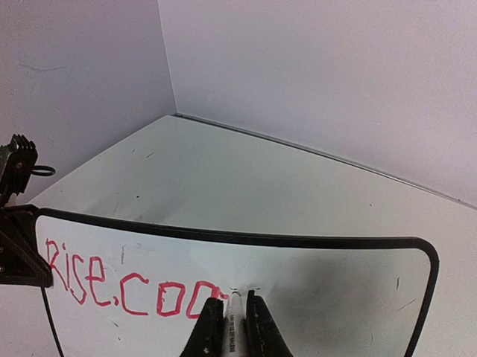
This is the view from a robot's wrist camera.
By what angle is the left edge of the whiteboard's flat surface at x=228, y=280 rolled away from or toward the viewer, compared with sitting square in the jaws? 13 degrees away from the viewer
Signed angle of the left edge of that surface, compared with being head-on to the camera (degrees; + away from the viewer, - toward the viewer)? 15
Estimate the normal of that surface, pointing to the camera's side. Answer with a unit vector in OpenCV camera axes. x=-0.20, y=0.03, z=-0.98
